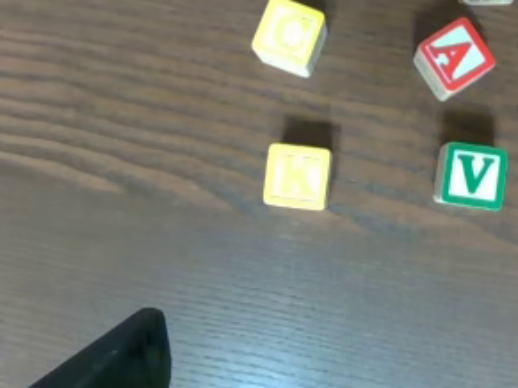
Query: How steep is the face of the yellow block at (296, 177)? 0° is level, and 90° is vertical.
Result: 1 degree.
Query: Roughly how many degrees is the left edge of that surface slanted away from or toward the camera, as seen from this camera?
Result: Away from the camera by 6 degrees.
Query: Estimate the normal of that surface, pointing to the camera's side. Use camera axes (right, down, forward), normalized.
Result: (-0.17, 0.02, -0.99)
